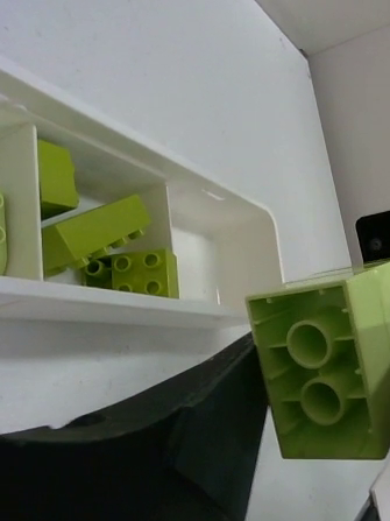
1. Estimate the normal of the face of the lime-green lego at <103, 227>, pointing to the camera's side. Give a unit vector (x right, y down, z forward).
[0.79, -0.21, -0.58]
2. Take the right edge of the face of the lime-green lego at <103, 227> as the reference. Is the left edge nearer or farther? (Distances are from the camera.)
nearer
